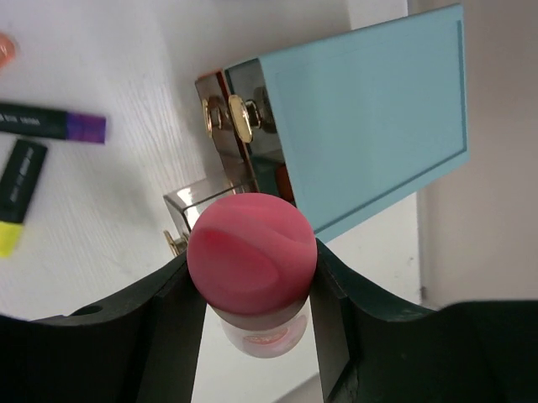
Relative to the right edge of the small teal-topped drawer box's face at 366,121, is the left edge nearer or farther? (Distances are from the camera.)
nearer

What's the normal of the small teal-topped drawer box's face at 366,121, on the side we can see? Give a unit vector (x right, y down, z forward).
x=0.48, y=0.21, z=-0.85

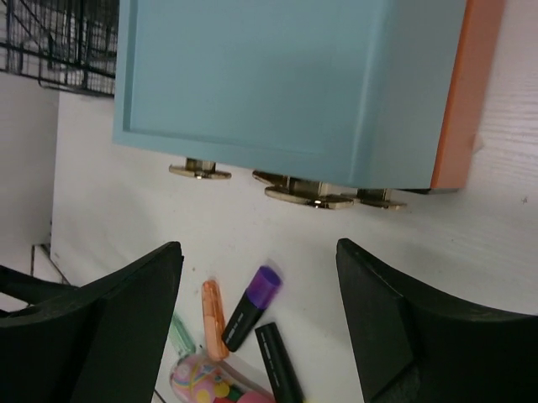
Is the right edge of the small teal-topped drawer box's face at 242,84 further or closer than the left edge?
closer

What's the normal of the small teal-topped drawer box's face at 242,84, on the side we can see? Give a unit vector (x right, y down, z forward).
x=-0.67, y=0.04, z=-0.74

